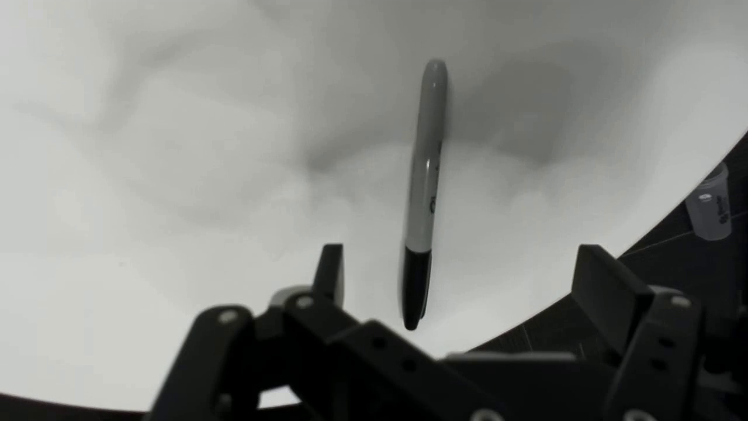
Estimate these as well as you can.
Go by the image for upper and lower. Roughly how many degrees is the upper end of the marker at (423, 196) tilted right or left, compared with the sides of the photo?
6° right
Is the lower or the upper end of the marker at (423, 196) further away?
lower
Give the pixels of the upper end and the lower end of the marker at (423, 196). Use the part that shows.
(437, 59) and (409, 329)
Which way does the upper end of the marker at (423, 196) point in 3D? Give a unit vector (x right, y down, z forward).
(0.06, -0.94, -0.34)
